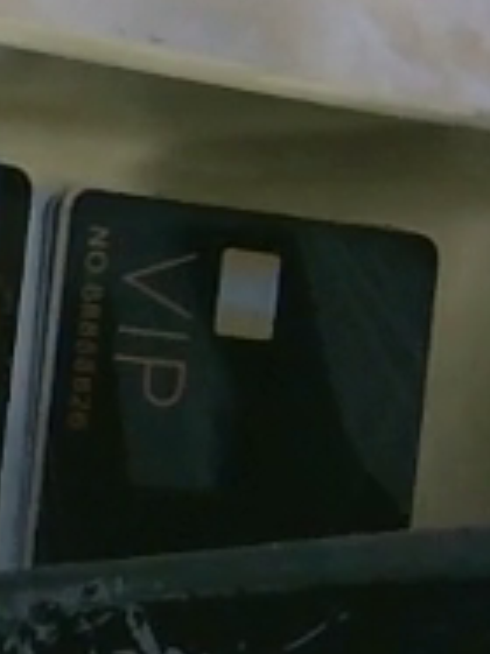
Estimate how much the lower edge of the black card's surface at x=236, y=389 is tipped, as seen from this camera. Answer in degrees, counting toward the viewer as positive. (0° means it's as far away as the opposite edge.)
-5
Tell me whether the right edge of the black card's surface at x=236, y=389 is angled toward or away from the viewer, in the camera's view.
away from the viewer
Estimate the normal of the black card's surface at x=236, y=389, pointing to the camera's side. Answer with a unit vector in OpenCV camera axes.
[0.64, 0.03, -0.77]
